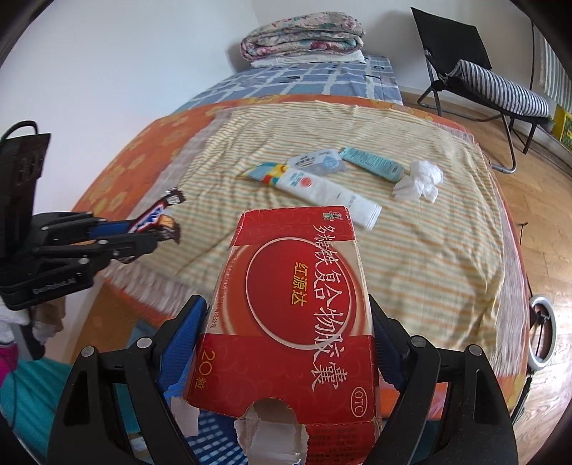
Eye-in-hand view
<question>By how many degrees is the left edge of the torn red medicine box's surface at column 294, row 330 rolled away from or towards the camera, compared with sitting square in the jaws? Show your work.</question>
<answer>Normal (right, down, forward): x=-0.12, y=-0.76, z=-0.63
Line between the fingertips: x=1.00, y=0.00, z=0.02
Result: away by 8 deg</answer>
